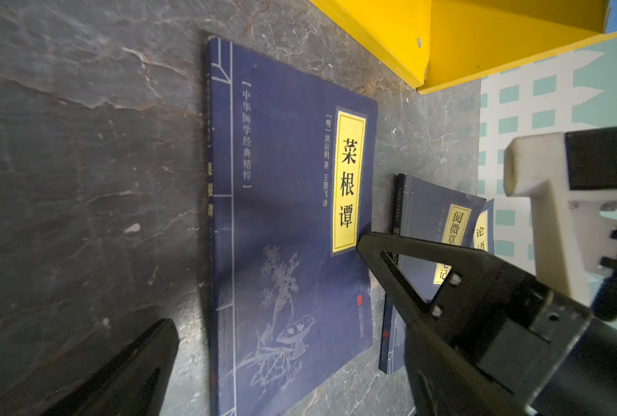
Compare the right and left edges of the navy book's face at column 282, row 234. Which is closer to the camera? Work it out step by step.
Normal (right, down, forward): x=0.69, y=0.06, z=-0.72
Result: Left

